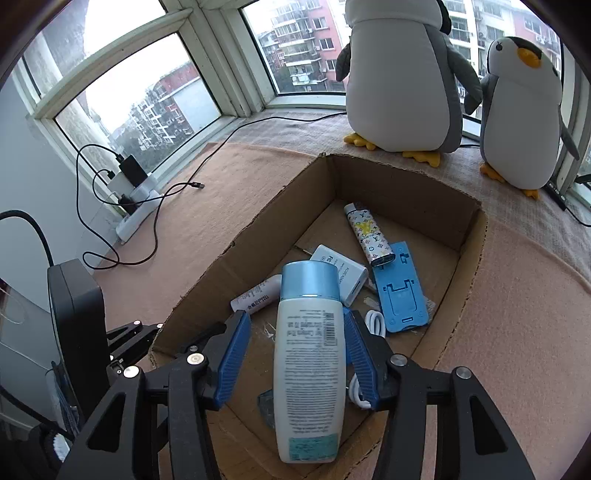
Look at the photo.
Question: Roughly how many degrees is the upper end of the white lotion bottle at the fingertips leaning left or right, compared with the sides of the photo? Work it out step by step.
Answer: Ends: upper (312, 260); lower (306, 464)
Result: right by 2 degrees

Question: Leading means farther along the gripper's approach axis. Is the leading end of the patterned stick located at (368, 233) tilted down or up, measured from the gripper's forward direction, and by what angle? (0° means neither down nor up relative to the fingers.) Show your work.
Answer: Ends: upper (350, 203); lower (385, 265)
Axis, lower to upper (right, down, forward): [-0.13, -0.64, 0.75]
Fingers: [0.00, -0.19, 0.98]
Result: up by 30 degrees

